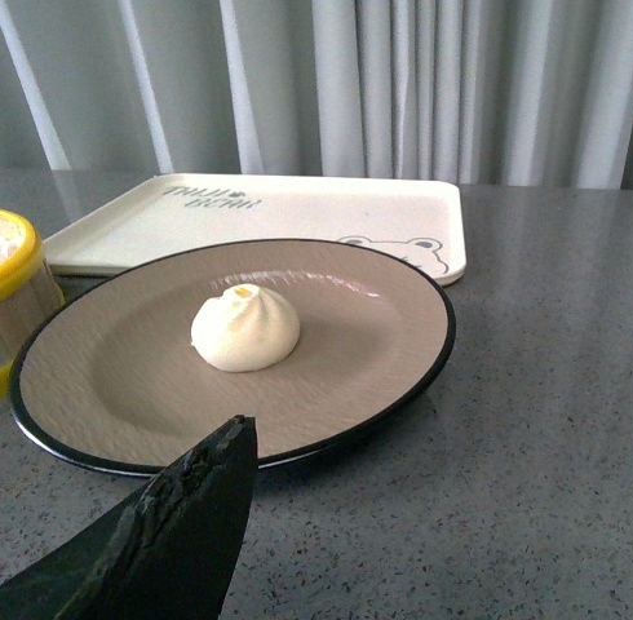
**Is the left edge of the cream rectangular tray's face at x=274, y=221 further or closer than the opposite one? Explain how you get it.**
Normal (right, down, forward): [-0.08, -0.86, -0.50]
Result: further

